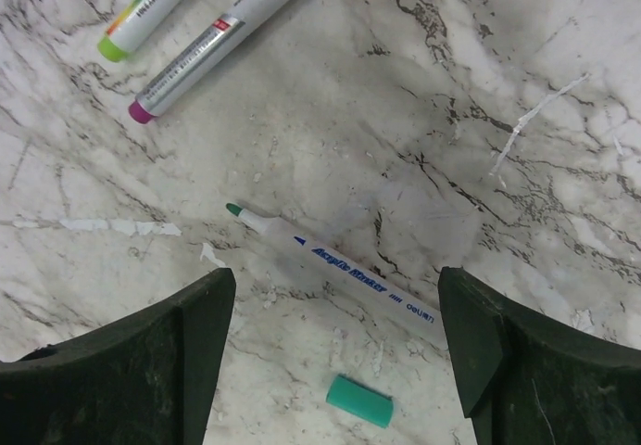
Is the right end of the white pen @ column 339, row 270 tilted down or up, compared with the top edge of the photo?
down
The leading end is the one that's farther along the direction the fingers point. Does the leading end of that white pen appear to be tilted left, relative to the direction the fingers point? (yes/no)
yes
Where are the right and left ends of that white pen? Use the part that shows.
column 452, row 339 and column 228, row 202
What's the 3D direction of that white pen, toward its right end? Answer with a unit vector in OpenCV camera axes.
x=0.84, y=0.52, z=-0.14
